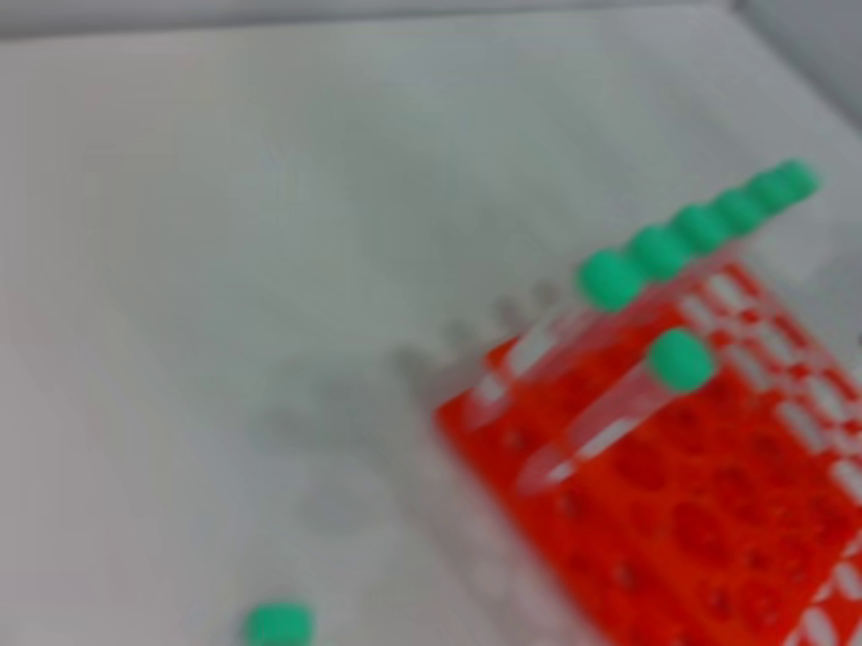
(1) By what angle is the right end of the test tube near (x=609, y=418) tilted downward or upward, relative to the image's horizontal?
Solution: 39° upward.
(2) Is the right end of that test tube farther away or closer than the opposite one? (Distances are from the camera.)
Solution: Closer.
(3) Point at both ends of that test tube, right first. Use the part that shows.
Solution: (x=703, y=341) and (x=519, y=492)
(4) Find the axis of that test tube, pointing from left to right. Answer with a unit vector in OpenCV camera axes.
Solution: (0.43, -0.57, -0.70)
